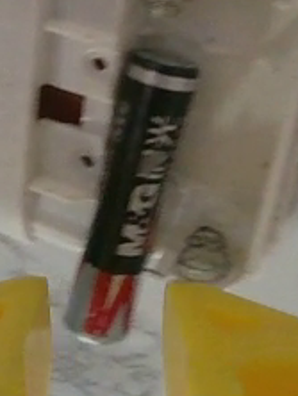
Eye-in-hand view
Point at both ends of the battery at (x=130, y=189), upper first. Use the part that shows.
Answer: (x=161, y=48) and (x=96, y=342)
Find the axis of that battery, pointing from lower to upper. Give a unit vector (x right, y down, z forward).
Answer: (0.21, -0.86, -0.47)
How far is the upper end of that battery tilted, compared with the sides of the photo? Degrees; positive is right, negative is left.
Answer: 13
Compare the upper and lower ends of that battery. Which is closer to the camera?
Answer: Upper.
